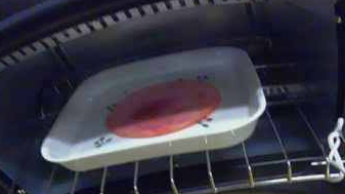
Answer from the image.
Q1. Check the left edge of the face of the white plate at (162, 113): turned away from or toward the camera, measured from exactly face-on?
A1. Away from the camera

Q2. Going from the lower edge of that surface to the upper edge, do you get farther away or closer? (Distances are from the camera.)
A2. Farther away

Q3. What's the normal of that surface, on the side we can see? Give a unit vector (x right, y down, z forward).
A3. x=-0.26, y=-0.82, z=-0.50

